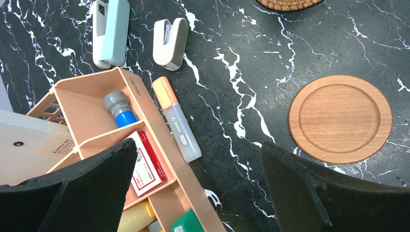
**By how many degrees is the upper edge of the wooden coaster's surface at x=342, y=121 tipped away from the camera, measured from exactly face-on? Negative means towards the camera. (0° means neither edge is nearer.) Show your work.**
Normal (right, down, forward): x=-0.34, y=-0.07, z=-0.94
Result: 2

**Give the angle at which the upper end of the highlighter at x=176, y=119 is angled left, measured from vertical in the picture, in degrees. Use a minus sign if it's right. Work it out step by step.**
Ends: upper x=158, y=78; lower x=194, y=159
Result: 24

